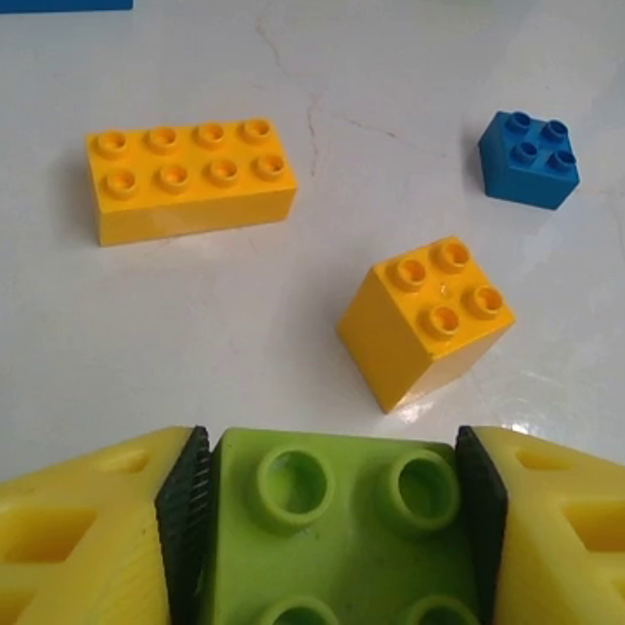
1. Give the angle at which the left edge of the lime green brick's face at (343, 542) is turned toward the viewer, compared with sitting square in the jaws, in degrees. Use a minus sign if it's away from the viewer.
15
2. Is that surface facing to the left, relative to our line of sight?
no
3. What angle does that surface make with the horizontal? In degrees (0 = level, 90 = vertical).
3°
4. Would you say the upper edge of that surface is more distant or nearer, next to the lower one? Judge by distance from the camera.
more distant
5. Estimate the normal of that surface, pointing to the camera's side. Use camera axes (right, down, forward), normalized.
x=0.23, y=-0.43, z=-0.87
